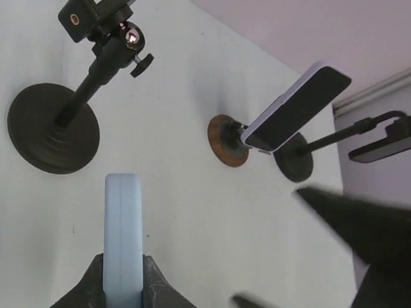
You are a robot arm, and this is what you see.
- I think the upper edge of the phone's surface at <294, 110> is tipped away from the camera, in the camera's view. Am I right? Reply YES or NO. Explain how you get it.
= Normal (right, down, forward): [0.29, 0.75, -0.60]
Result: NO
